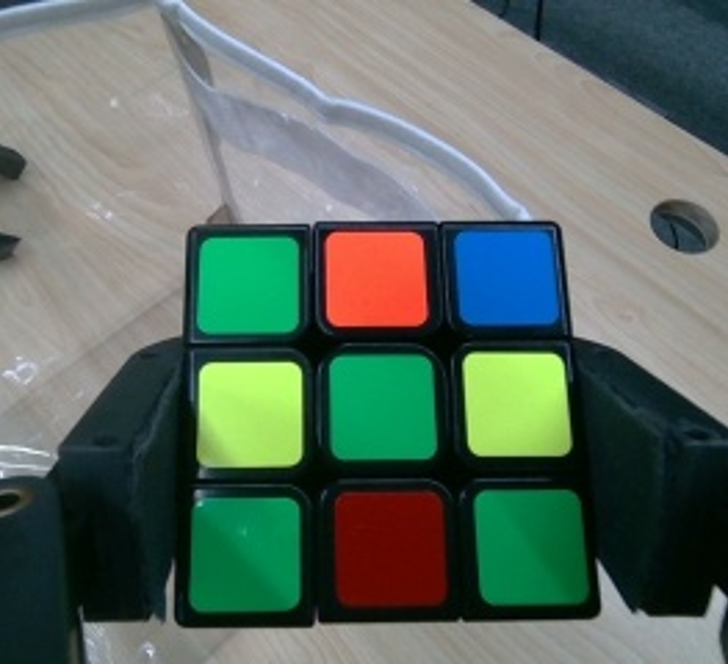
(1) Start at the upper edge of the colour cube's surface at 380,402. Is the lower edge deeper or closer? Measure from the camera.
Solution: closer
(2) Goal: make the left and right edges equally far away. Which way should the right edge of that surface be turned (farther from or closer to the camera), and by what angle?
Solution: turn it closer to the camera by 5°
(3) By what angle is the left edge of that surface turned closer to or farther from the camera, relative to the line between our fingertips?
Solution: farther from the camera by 1°
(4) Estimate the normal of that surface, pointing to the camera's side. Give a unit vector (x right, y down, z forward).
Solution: [0.06, -0.28, -0.96]
